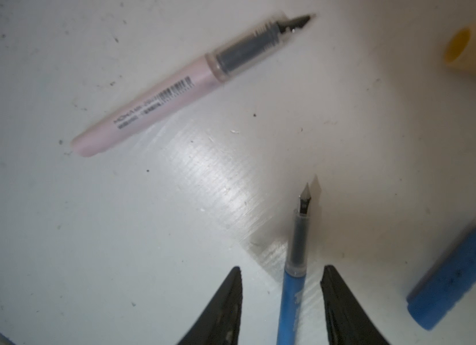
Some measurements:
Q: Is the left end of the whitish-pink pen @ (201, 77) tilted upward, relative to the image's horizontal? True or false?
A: False.
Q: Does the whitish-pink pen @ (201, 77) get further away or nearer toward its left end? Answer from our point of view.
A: Further away.
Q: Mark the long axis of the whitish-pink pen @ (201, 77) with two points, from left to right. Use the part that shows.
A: (75, 153) and (309, 11)
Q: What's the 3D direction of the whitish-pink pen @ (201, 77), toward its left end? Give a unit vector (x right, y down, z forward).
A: [-0.85, 0.43, 0.32]
